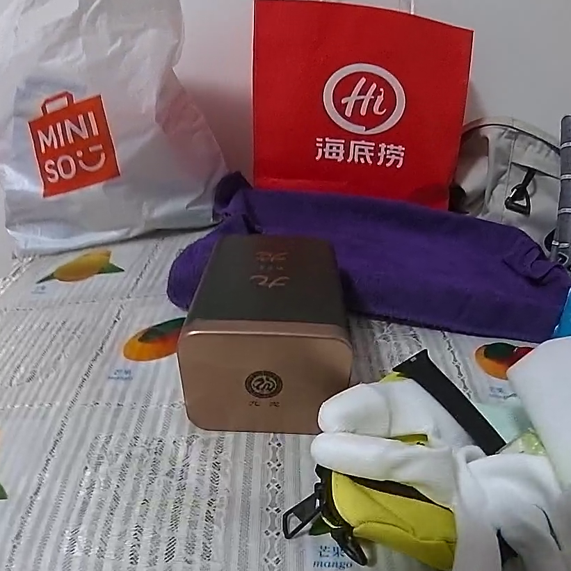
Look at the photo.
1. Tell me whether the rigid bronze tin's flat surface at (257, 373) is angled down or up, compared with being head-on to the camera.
Down
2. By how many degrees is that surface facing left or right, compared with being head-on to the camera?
4 degrees left
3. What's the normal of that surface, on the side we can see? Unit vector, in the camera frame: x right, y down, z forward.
(-0.01, 0.42, -0.91)
